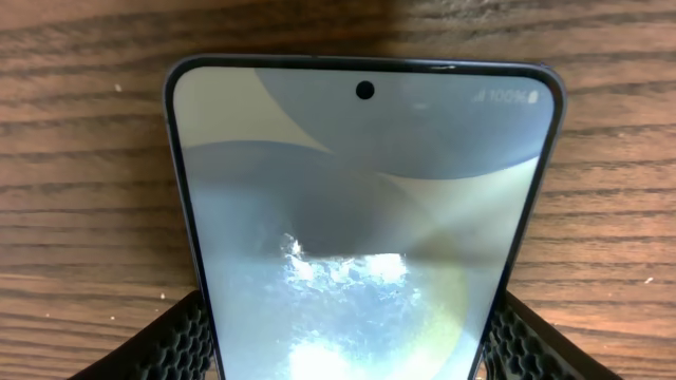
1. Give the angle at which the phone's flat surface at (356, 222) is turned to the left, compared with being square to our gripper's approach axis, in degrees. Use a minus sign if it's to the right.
1
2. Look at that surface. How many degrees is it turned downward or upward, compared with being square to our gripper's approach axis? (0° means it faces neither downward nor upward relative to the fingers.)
1 degree down
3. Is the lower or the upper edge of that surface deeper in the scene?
Lower
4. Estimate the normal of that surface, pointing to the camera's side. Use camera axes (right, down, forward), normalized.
(-0.02, 0.45, -0.89)
